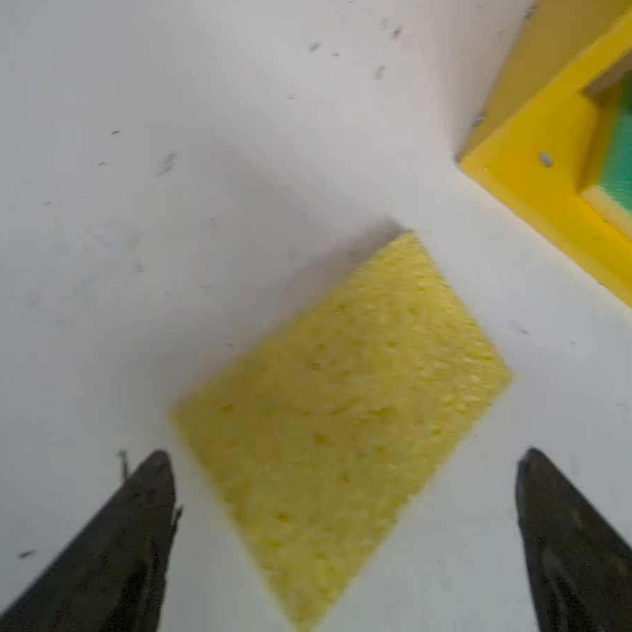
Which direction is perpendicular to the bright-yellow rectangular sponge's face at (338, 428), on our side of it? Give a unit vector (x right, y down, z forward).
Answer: [0.34, -0.22, -0.92]
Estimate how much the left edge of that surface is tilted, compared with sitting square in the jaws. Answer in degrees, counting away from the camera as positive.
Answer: -22
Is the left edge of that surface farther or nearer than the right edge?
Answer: Nearer
